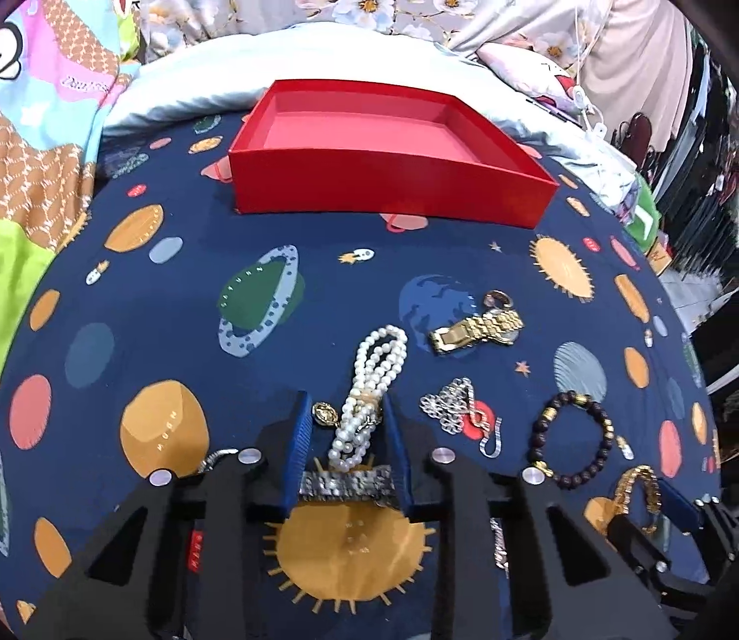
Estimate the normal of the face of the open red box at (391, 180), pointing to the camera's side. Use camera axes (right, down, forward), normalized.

(0.12, 0.85, -0.52)

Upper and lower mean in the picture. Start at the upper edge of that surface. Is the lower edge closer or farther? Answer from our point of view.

Farther

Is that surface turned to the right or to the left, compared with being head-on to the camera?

To the right

